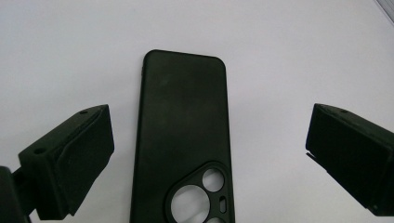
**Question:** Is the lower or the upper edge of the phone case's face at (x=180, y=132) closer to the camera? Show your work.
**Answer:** Normal (right, down, forward): x=0.23, y=-0.32, z=-0.92
Result: the lower edge

